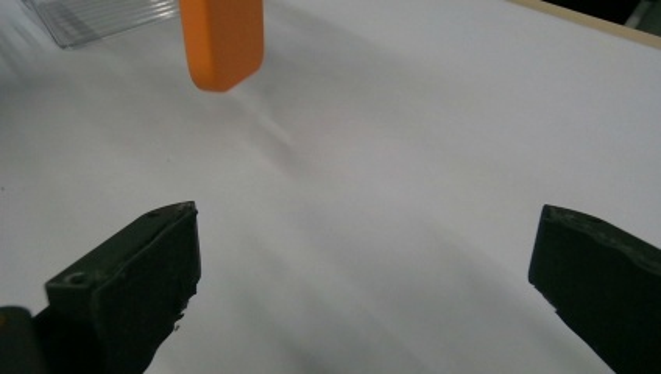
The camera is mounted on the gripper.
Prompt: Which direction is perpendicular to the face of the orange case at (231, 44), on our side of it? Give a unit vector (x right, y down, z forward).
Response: x=0.94, y=0.17, z=-0.30

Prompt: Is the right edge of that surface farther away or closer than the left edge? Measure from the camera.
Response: farther away

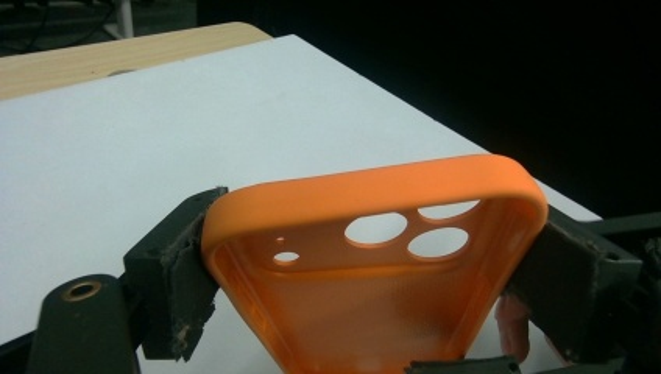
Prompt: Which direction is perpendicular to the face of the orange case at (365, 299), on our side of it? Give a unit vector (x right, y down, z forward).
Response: x=0.06, y=0.62, z=-0.78

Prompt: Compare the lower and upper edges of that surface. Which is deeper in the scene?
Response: lower

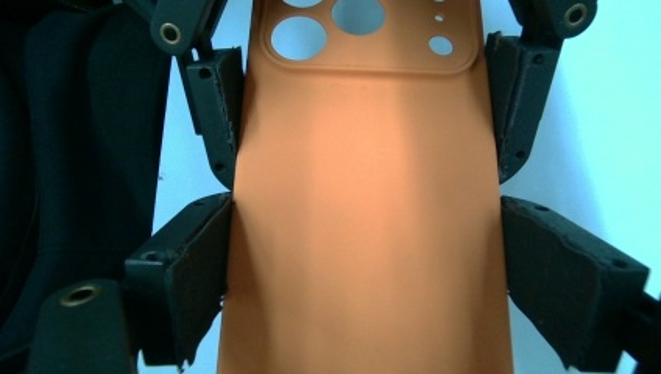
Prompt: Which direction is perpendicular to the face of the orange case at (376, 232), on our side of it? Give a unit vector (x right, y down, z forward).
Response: x=0.01, y=-0.18, z=-0.98

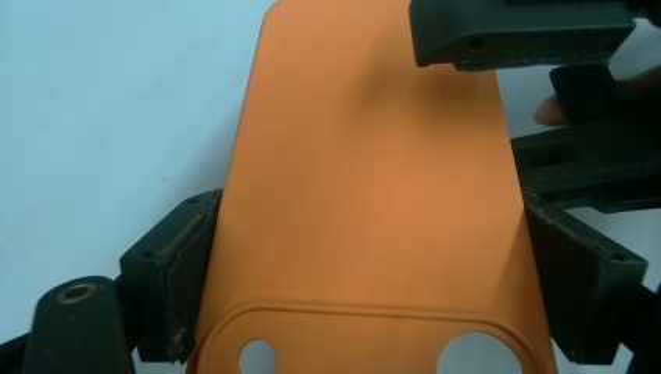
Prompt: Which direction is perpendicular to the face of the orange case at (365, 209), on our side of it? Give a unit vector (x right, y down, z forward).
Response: x=-0.01, y=-0.37, z=-0.93

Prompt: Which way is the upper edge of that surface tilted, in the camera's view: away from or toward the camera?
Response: away

